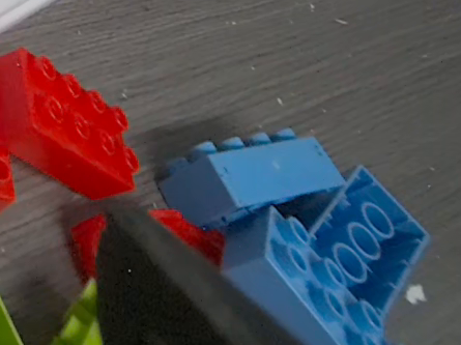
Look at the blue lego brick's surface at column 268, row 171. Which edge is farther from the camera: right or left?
right

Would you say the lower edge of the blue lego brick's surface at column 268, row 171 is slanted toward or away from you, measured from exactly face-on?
toward

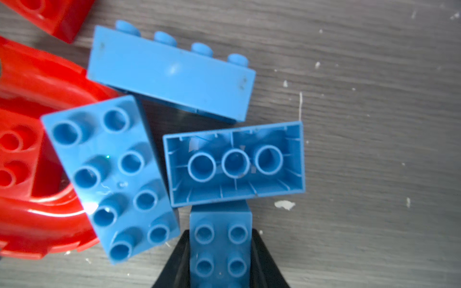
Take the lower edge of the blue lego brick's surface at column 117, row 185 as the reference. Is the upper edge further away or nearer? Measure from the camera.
nearer

